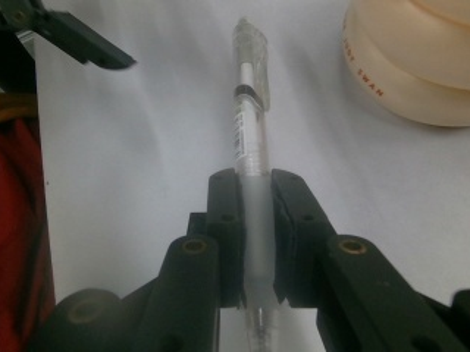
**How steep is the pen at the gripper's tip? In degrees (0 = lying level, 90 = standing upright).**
2°

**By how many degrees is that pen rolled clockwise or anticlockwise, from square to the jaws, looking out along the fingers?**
Anticlockwise by 2°

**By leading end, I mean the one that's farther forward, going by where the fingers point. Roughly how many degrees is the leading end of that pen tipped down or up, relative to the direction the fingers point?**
Up by 56°

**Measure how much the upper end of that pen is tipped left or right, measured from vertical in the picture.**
Left by 3°

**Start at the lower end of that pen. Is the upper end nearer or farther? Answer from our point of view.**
Farther

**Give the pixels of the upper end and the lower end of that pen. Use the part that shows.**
245,18 and 264,351

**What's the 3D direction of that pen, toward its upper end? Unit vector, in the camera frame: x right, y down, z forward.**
(-0.04, -0.96, 0.27)

